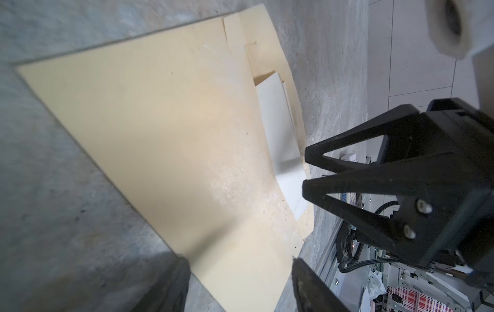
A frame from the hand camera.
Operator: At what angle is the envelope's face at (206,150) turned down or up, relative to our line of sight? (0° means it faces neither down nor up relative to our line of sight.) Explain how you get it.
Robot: Normal (right, down, forward): (0.74, 0.03, -0.67)
Result: 0 degrees.
